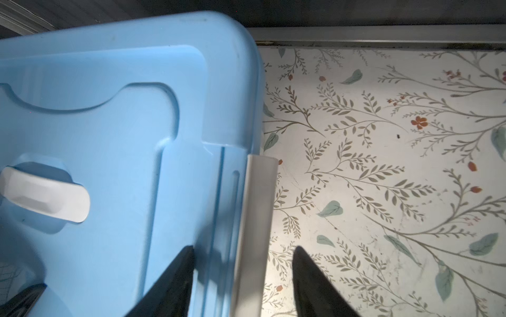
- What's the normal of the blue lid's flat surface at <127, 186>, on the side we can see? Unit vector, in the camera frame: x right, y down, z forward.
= (-0.25, -0.04, -0.97)
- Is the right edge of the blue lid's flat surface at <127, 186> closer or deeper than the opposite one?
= Closer.
